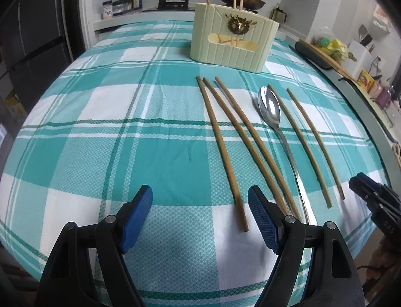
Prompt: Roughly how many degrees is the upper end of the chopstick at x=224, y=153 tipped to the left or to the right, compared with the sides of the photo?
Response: 17° to the left.

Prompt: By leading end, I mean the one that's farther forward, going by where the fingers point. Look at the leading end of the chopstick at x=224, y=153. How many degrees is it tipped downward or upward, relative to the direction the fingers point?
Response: 40° upward.

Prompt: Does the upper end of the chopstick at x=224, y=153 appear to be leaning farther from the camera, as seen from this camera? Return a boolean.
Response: True

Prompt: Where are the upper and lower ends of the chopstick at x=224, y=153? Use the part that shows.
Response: x=197, y=76 and x=246, y=231

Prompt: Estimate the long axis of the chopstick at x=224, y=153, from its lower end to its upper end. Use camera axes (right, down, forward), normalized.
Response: [-0.18, -0.83, 0.52]

